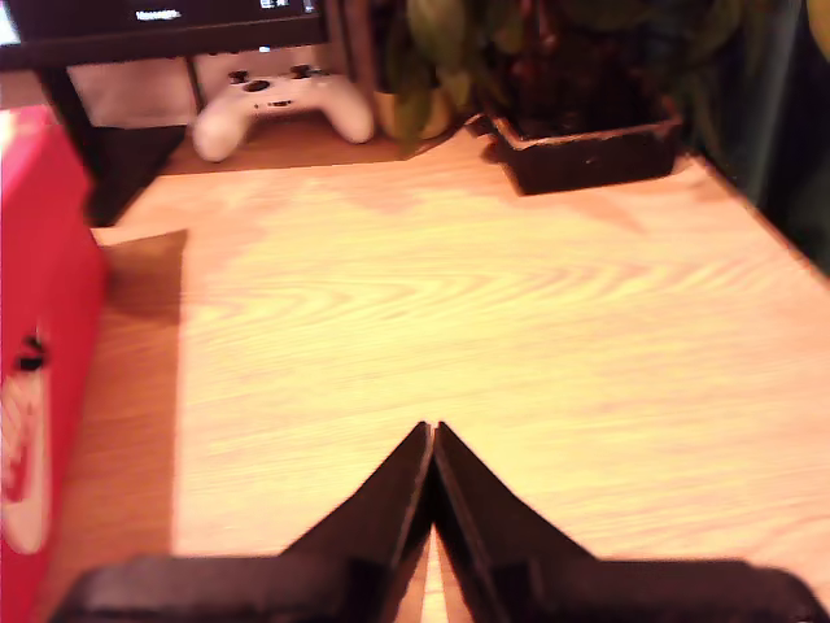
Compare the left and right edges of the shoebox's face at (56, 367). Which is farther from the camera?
right
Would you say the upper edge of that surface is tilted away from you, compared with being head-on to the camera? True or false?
true
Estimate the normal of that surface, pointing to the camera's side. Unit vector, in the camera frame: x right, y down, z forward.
[0.97, -0.17, 0.20]
